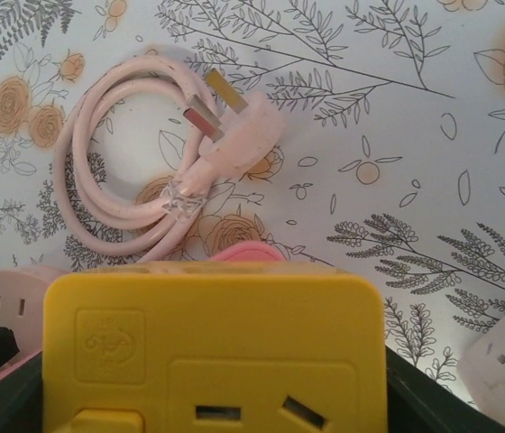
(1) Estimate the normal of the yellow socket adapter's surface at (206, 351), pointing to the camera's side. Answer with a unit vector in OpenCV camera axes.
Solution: [-0.06, -0.04, -1.00]
